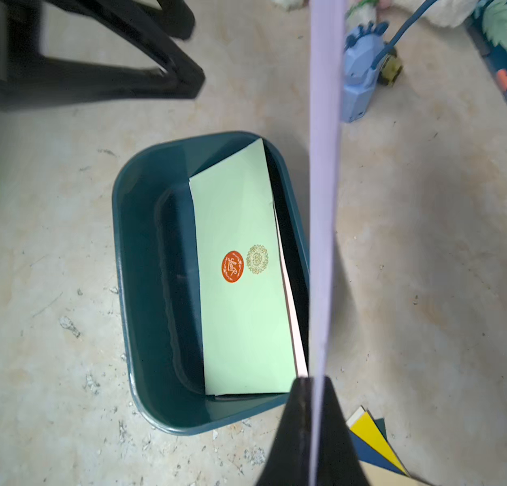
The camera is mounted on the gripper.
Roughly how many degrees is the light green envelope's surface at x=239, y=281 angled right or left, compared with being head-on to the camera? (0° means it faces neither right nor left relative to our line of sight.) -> left by 42 deg
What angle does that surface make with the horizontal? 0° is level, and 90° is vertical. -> 37 deg
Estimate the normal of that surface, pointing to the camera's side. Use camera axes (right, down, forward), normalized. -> [-0.63, -0.04, -0.77]
